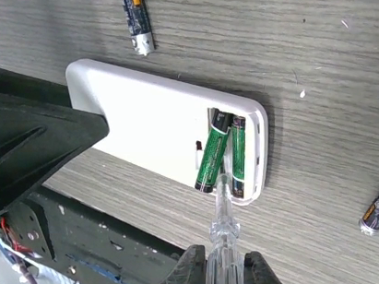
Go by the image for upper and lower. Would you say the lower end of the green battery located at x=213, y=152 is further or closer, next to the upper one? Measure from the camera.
further

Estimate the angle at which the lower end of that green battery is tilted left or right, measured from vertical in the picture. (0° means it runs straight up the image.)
left by 15 degrees

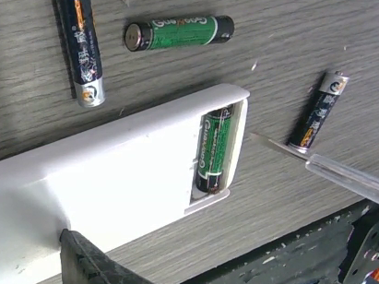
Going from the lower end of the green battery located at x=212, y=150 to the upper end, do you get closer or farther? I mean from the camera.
closer

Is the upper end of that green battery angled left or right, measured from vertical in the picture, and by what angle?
right by 7 degrees

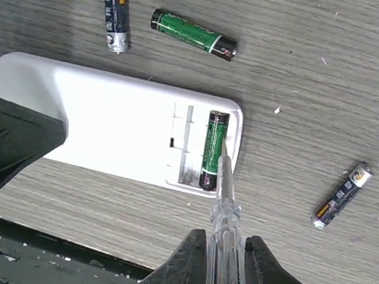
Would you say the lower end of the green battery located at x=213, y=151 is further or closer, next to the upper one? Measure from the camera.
further

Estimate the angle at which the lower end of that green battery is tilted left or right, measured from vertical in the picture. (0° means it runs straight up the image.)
left by 11 degrees

